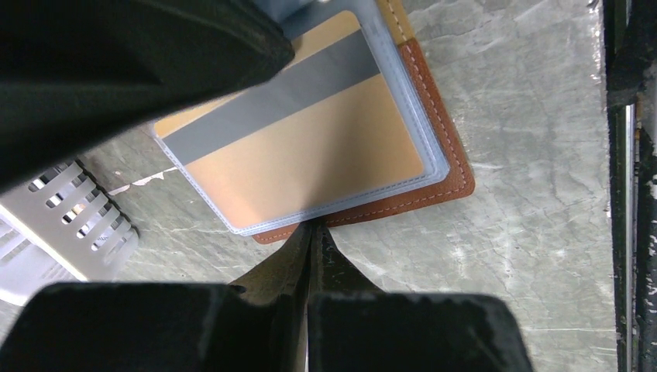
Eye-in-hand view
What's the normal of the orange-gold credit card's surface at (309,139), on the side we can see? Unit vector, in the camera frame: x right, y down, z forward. (-0.20, 0.59, -0.78)
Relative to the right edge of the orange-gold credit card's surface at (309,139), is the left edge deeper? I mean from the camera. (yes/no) Yes
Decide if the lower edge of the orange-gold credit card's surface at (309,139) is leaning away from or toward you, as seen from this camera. Away from me
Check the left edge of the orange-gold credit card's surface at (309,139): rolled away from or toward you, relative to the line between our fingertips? Away from me
